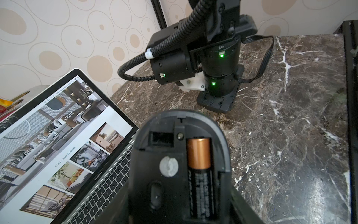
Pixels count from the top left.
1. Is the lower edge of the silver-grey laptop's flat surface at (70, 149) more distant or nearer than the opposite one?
More distant
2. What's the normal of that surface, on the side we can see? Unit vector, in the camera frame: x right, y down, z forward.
(0.65, 0.12, -0.75)
